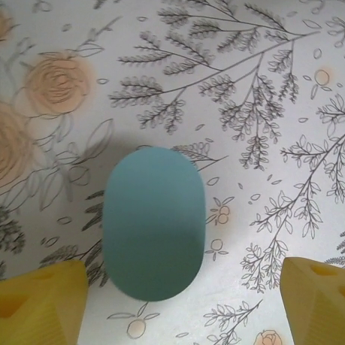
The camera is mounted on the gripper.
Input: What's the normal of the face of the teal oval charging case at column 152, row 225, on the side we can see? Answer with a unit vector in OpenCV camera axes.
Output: [0.15, -0.06, -0.99]
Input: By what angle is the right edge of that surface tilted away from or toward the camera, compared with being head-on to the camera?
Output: 5° away from the camera
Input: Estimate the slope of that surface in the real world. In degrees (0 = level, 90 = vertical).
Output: 2°
